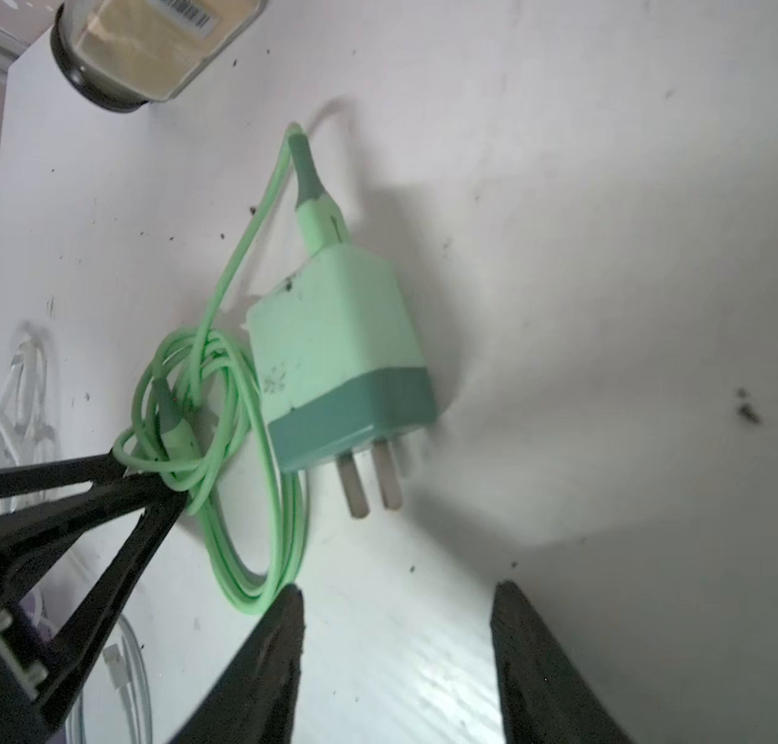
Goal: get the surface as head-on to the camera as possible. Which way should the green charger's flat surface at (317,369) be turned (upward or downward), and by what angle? turn it downward by 3 degrees
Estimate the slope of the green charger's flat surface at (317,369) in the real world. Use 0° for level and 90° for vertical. 3 degrees
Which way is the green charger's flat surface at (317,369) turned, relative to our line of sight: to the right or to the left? to the left
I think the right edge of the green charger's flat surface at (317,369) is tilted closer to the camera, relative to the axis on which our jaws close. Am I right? yes
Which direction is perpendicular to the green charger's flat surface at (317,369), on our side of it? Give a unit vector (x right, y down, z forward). x=-0.57, y=-0.04, z=-0.82
